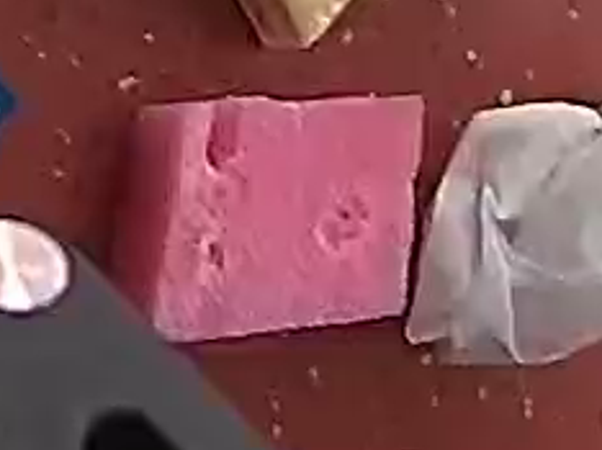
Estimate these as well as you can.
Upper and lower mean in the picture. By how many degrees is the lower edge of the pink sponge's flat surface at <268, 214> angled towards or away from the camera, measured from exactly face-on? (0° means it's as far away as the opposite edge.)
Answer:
6 degrees away.
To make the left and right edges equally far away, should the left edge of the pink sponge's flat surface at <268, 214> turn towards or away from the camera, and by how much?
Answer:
Turn it 37 degrees away from the camera.
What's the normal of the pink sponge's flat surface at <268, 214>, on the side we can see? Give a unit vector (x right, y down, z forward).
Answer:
(0.61, 0.10, -0.79)
